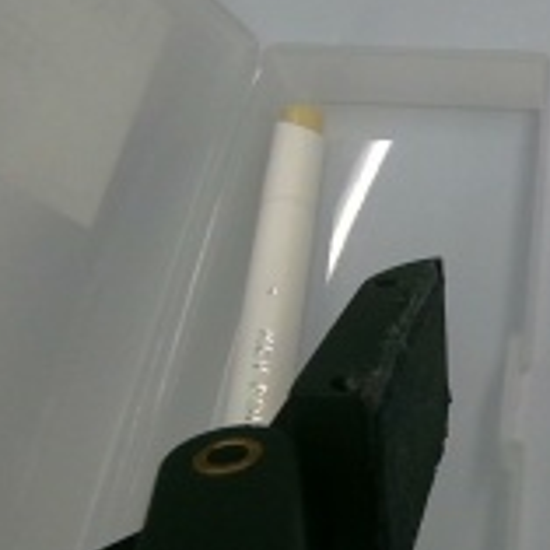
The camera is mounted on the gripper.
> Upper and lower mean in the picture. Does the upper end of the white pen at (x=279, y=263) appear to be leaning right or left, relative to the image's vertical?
Right.
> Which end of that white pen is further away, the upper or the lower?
Upper.
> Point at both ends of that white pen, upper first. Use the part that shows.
(x=304, y=104) and (x=255, y=424)
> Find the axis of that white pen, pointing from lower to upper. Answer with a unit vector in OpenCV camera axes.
[0.13, -0.89, 0.44]
